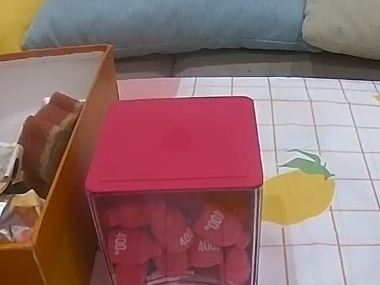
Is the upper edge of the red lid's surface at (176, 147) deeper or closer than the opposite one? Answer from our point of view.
Deeper
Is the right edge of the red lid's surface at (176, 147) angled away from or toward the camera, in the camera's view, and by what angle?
7 degrees toward
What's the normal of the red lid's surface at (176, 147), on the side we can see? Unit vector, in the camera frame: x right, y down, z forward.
x=-0.05, y=-0.81, z=-0.58
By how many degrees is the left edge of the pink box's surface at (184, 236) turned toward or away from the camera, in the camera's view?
2 degrees away
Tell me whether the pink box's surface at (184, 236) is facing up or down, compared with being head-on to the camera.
Down
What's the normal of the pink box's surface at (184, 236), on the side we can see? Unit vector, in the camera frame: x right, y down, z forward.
x=-0.03, y=0.52, z=-0.85
